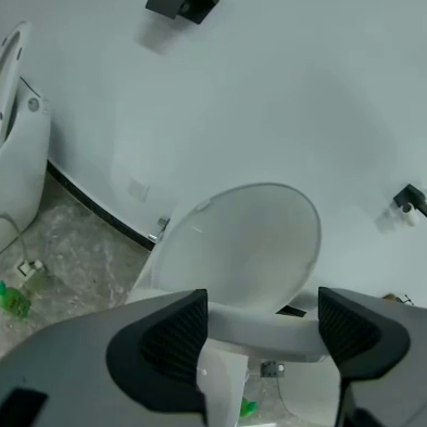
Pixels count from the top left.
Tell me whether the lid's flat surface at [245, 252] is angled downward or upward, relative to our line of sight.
downward
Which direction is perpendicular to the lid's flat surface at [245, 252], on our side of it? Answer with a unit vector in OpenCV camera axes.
x=-0.14, y=0.40, z=-0.90
